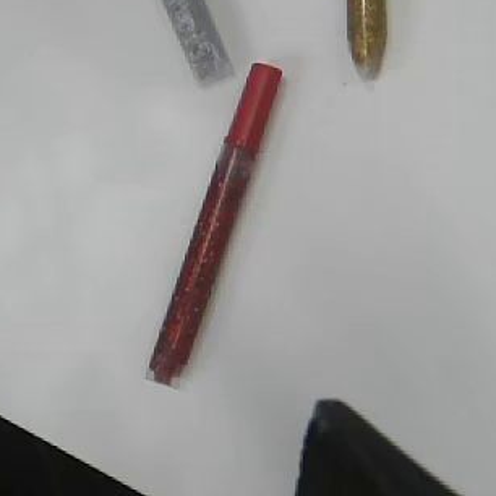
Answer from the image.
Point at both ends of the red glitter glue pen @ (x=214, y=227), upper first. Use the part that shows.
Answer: (x=268, y=65) and (x=163, y=383)
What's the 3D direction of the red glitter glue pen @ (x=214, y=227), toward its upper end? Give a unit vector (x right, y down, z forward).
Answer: [0.31, -0.95, -0.04]
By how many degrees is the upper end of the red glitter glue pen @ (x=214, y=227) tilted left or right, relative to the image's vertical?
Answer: 18 degrees right
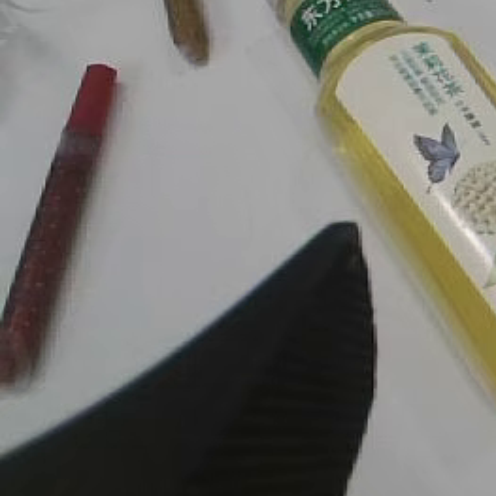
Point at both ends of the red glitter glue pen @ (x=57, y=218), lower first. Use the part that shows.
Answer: (x=7, y=384) and (x=106, y=65)
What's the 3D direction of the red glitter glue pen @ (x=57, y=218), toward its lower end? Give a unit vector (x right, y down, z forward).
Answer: [-0.12, 0.91, -0.40]
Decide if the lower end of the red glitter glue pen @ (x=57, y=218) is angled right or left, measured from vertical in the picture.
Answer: left
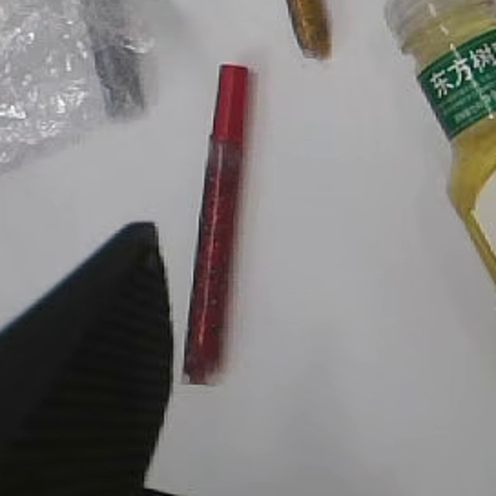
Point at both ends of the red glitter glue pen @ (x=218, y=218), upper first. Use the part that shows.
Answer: (x=235, y=65) and (x=199, y=383)
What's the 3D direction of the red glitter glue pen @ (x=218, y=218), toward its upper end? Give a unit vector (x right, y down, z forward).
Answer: [0.09, -0.99, -0.11]
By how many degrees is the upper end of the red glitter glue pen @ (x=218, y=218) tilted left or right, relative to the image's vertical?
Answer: 6 degrees right
